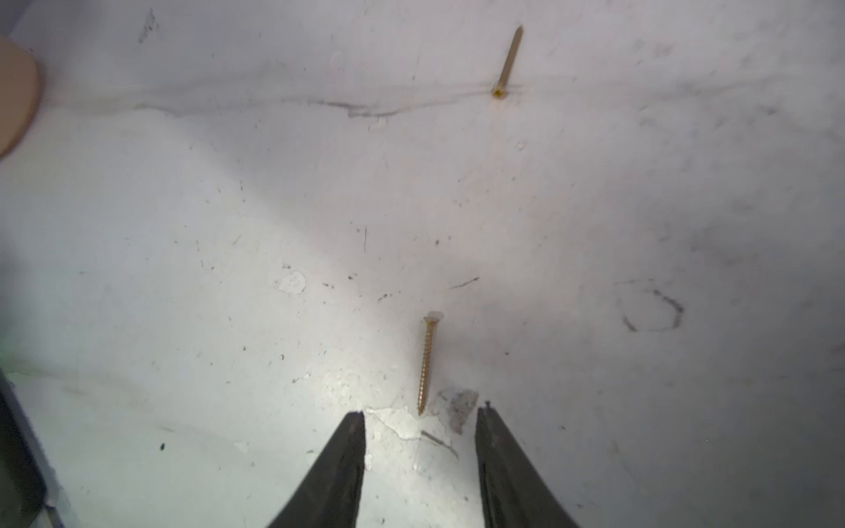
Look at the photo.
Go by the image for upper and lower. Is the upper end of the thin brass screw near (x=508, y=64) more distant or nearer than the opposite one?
more distant
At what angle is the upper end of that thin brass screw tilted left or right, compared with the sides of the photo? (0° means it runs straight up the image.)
19° right
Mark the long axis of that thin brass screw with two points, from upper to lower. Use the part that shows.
(x=521, y=25) and (x=497, y=98)
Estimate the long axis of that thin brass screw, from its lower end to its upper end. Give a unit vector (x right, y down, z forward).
[0.34, -0.93, 0.15]
